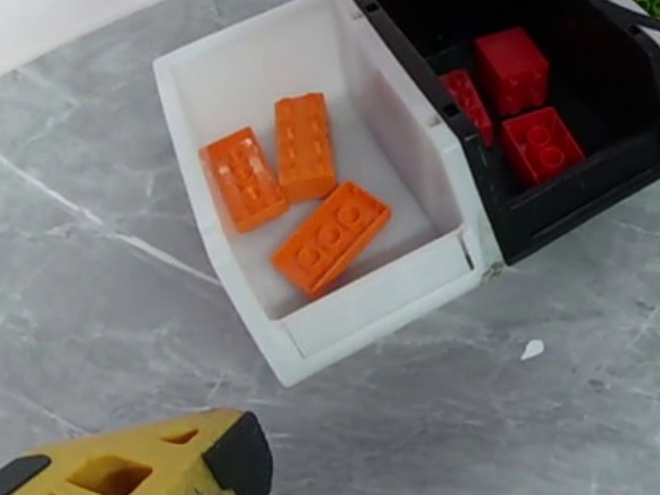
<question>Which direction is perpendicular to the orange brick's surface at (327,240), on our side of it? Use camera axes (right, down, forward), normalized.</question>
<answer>(-0.20, -0.46, -0.87)</answer>
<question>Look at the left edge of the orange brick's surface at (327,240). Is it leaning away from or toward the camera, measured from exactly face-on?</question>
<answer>away</answer>
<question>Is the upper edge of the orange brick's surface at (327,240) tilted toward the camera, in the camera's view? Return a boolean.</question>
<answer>false</answer>
